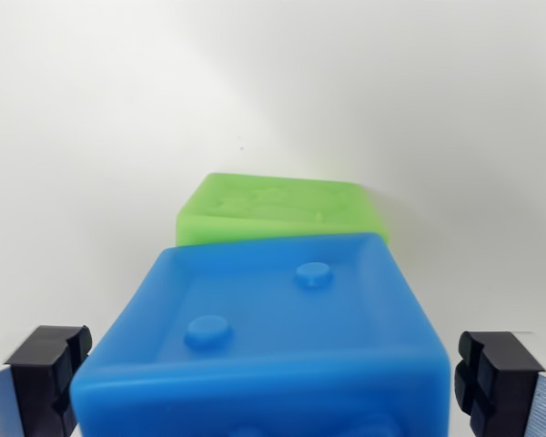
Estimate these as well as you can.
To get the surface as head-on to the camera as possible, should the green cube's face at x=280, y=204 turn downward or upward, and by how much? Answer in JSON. {"turn": "down", "degrees": 72}
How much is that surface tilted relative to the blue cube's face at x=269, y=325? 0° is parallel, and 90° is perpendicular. 9 degrees
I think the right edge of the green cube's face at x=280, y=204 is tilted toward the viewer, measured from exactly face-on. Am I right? no
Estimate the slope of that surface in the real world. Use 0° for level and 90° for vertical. 87 degrees
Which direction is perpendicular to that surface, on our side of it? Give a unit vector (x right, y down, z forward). [0.07, -0.94, -0.33]
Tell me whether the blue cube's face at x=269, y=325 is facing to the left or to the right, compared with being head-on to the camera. left
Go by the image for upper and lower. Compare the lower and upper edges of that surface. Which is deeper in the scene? the upper edge
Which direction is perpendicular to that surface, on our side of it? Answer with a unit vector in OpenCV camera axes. [-0.07, -0.95, -0.30]
